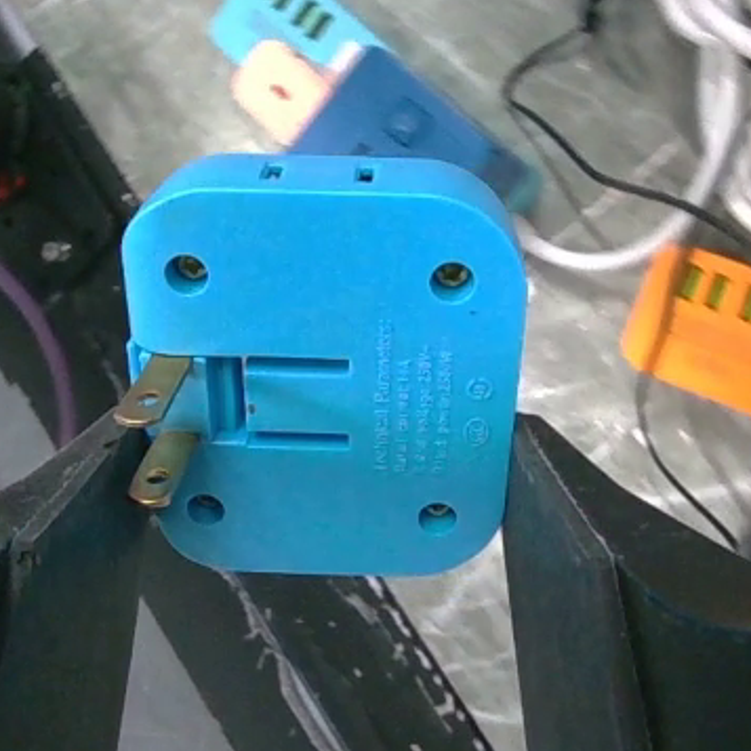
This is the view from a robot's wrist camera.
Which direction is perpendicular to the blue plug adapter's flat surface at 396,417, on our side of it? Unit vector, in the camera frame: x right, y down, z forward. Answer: [-0.02, 0.47, -0.88]
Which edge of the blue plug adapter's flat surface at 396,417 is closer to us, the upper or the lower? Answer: Upper
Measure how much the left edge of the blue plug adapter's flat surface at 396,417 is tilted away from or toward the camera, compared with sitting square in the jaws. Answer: 1 degree away
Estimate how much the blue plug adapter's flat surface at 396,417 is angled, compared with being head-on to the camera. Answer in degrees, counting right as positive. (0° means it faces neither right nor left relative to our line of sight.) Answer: 0
